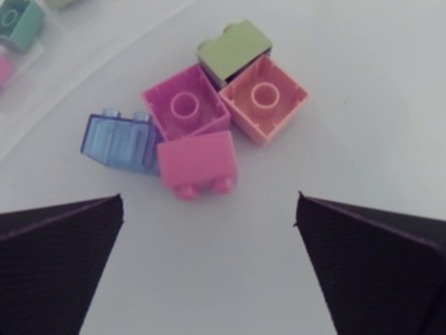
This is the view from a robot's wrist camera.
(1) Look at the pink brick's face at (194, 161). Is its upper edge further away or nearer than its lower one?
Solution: Further away.
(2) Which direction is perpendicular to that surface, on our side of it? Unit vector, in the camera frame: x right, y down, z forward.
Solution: (-0.01, -0.12, -0.99)
